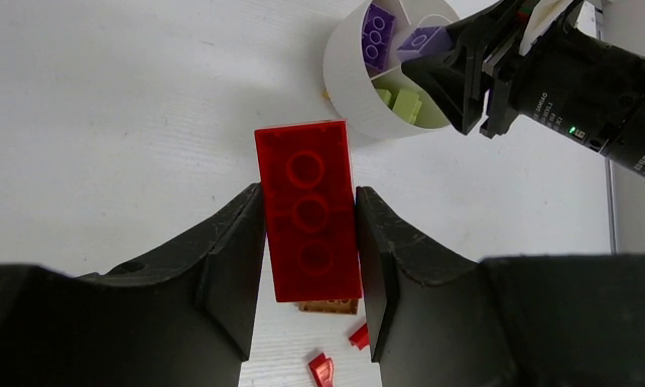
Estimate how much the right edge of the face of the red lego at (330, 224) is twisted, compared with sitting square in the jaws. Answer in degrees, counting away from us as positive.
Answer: -4
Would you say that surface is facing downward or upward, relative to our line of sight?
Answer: Down.
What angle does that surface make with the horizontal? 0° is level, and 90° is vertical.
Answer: 35 degrees.
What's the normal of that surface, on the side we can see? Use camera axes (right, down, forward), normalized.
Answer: [-0.08, 0.19, -0.98]
